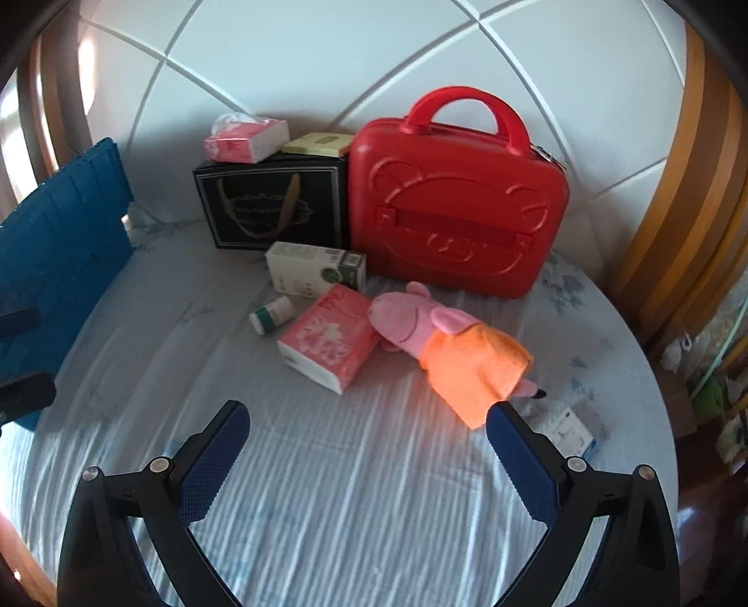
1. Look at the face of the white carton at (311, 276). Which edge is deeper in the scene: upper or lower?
Lower.
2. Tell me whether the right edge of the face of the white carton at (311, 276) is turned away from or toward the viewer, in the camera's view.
Toward.
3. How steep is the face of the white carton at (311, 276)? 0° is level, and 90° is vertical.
87 deg.
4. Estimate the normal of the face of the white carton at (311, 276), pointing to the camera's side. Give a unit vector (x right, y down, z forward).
x=-0.25, y=0.67, z=-0.70
